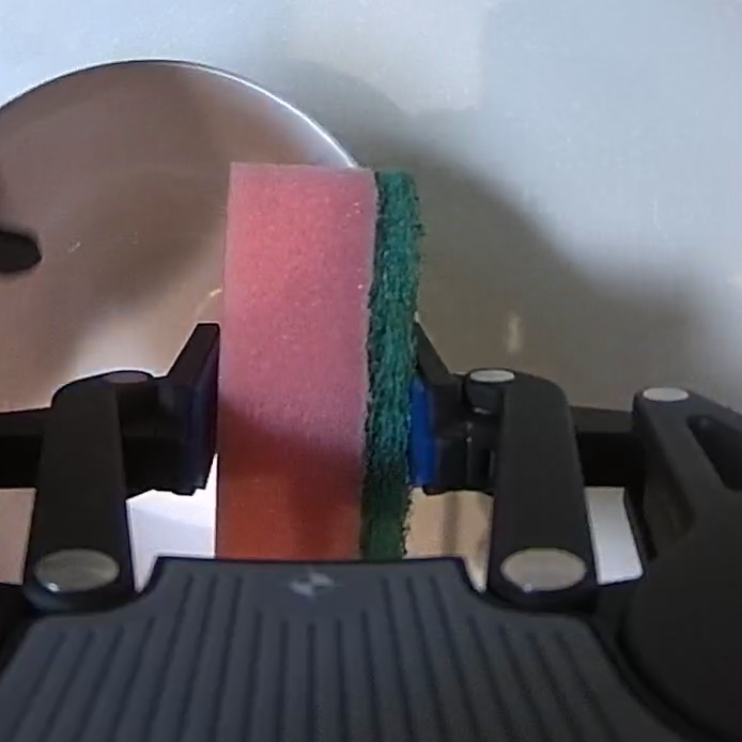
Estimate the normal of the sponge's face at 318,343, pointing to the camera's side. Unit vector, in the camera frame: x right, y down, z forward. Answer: [0.04, 0.04, -1.00]
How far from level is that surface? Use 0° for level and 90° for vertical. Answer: 13°
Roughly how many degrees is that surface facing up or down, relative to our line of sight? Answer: 0°
